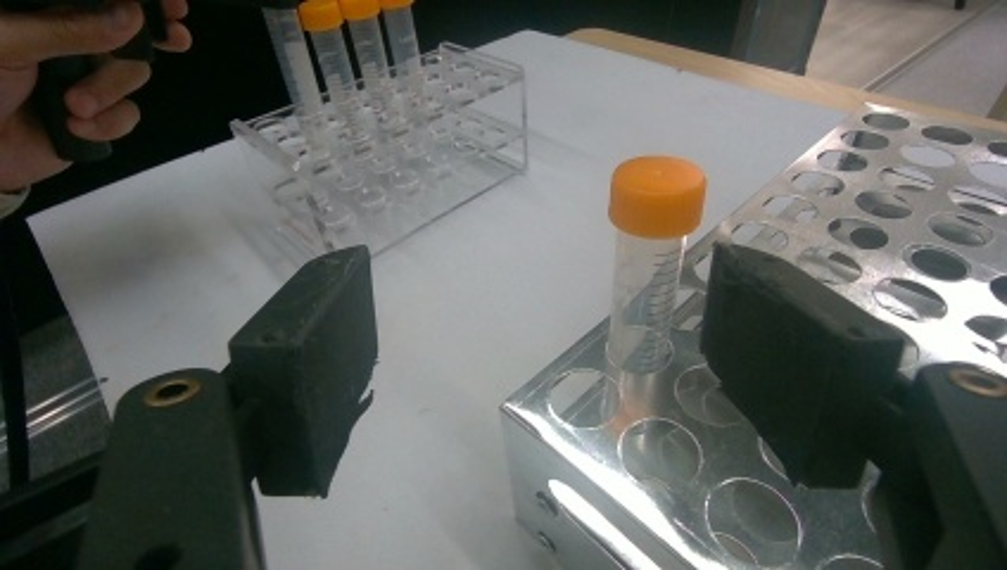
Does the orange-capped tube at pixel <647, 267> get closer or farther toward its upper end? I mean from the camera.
Closer
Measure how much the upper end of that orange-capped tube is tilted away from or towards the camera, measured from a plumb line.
Away from the camera by 5 degrees
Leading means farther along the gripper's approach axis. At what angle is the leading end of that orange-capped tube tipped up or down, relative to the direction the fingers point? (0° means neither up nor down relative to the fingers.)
Down by 70 degrees
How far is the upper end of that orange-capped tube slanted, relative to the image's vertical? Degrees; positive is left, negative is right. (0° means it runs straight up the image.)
-8
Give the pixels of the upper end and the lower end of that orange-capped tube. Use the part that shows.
<662, 157> and <633, 374>
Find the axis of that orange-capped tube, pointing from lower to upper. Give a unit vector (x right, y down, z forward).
[-0.06, -0.79, -0.62]
